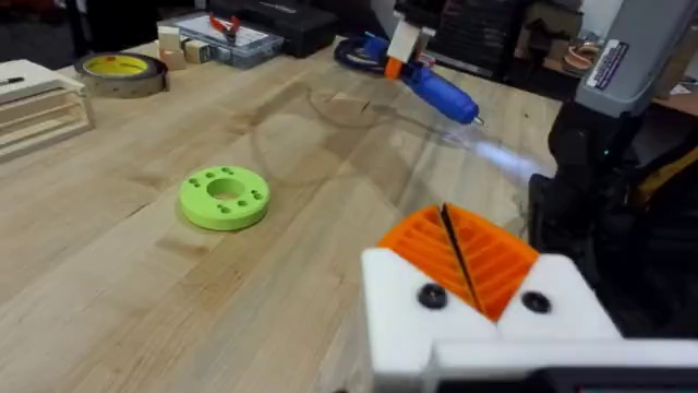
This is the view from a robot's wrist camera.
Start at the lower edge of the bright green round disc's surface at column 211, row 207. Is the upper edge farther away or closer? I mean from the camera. Farther away
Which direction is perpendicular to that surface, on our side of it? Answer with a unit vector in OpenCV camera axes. (0.18, -0.77, -0.61)
